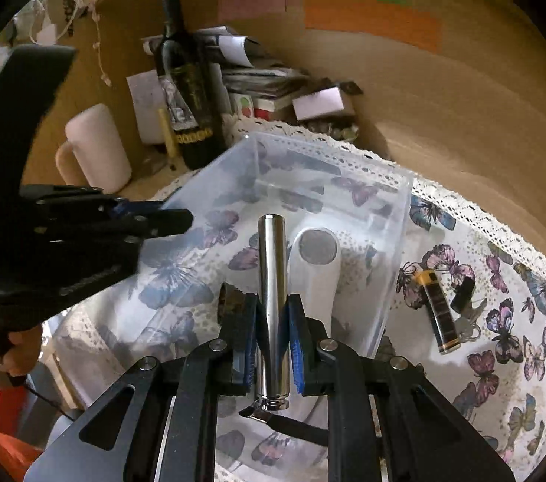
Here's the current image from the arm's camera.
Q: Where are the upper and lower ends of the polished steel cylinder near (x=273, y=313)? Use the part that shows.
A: (x=273, y=214) and (x=272, y=410)
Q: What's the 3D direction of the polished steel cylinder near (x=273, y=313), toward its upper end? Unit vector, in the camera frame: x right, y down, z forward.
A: x=0.00, y=-0.91, z=0.41
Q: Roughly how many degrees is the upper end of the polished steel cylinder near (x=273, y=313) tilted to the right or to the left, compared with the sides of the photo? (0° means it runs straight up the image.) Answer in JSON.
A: {"direction": "none", "degrees": 0}
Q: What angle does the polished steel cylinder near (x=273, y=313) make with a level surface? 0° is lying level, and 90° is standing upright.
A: 15 degrees
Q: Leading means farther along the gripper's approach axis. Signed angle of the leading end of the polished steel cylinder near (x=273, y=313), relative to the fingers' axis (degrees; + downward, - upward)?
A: -52
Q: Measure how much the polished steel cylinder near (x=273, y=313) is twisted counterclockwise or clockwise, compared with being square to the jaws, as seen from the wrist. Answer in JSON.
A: {"direction": "none", "degrees": 0}
